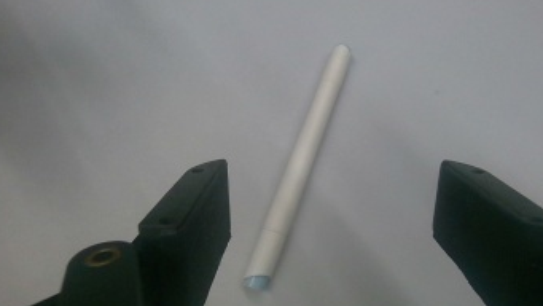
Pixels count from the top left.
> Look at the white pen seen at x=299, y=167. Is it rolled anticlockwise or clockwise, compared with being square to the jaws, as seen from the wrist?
Clockwise
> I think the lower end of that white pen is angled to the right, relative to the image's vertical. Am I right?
No
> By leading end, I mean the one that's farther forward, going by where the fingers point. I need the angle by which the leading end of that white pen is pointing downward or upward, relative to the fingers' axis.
50 degrees up
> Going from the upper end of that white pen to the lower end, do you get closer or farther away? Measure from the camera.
Closer
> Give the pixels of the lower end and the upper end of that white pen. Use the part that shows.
x=252, y=290 and x=346, y=46
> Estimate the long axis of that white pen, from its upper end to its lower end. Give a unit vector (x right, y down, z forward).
x=-0.37, y=0.86, z=-0.35
